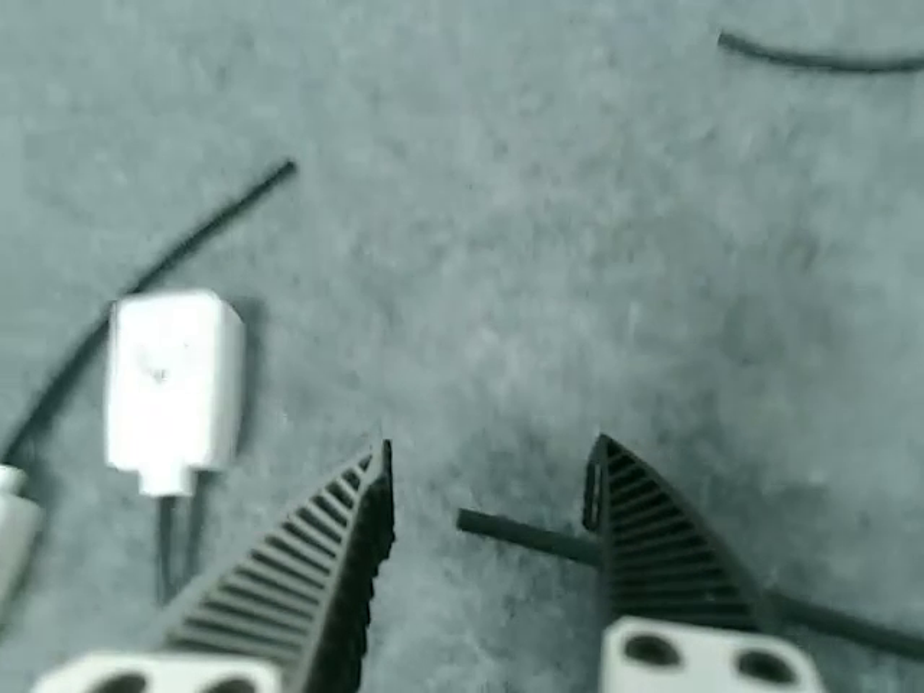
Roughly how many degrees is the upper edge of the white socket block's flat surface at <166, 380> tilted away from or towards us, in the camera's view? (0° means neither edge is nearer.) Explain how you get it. Normal (right, down, forward): [-0.02, -0.30, -0.95]
Result: 16 deg away from us.
